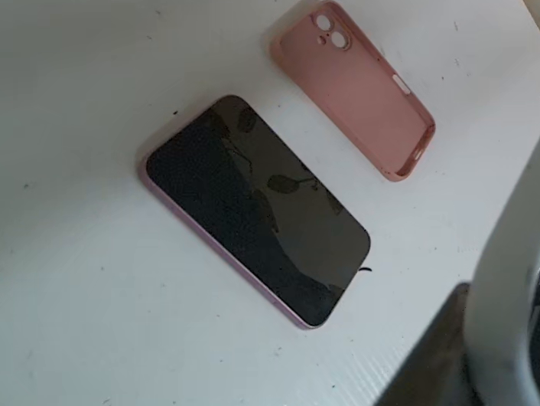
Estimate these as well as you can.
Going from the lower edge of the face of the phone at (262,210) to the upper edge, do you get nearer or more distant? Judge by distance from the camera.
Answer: More distant.
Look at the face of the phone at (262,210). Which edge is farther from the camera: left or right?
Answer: The right edge.
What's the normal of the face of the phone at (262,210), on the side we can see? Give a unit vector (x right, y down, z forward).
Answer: [0.45, -0.21, -0.87]
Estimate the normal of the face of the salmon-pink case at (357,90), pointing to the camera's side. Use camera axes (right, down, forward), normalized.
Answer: [0.47, -0.24, -0.85]
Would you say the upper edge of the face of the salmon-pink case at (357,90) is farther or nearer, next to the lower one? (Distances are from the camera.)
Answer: Farther.
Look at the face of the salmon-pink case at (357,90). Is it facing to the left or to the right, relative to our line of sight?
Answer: To the right.
